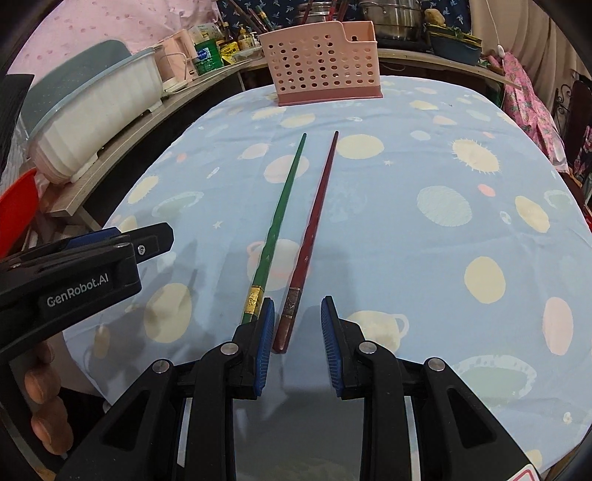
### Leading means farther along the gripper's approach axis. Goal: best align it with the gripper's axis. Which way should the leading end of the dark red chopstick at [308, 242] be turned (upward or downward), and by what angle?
Turn it 42° downward

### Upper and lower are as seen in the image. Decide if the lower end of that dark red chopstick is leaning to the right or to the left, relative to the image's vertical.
To the left

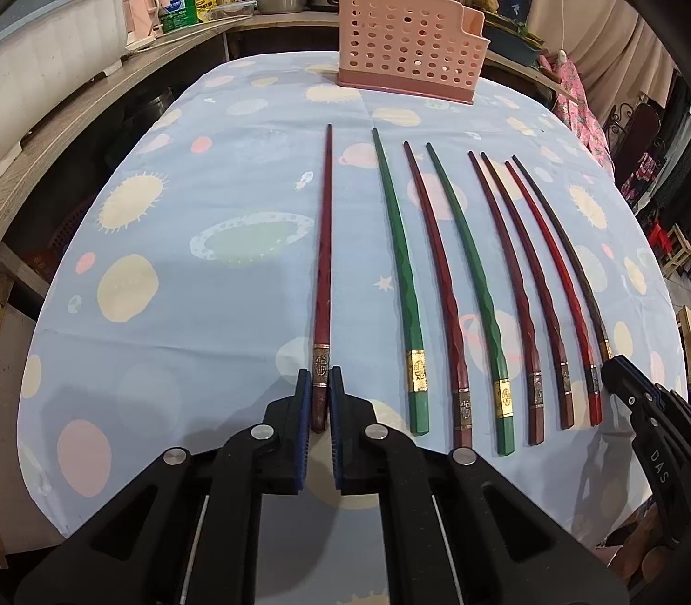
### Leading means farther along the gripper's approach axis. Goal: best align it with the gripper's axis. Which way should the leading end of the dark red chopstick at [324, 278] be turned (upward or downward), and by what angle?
Turn it 48° downward

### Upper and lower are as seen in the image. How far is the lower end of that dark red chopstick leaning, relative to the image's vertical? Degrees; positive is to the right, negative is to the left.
-2

